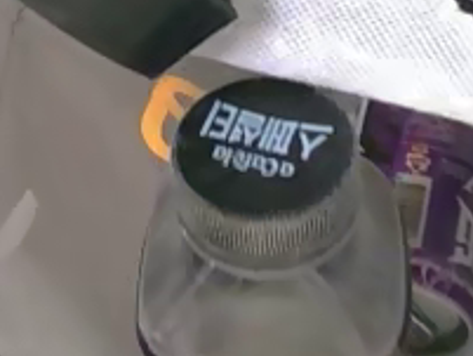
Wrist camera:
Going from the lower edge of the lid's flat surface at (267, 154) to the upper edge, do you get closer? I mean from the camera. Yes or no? No
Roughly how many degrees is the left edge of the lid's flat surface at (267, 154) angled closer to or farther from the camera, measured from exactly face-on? Farther by 7°
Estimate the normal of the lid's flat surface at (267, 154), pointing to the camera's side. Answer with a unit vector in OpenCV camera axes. [-0.14, -0.37, -0.92]
